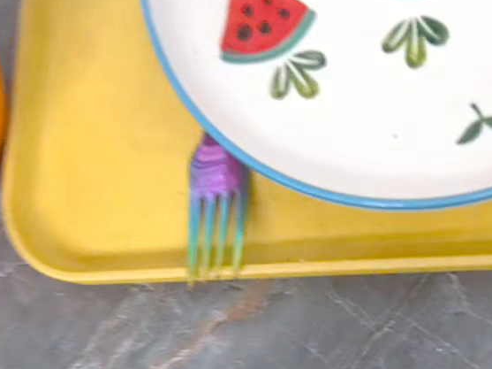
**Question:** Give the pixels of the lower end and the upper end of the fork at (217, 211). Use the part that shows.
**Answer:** (215, 281) and (218, 136)

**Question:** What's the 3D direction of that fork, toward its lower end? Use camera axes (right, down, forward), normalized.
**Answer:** (-0.02, 0.83, -0.56)

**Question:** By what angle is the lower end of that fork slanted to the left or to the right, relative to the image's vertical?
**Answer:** Left by 1°.

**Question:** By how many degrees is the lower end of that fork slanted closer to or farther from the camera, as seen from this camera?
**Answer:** Closer by 32°.

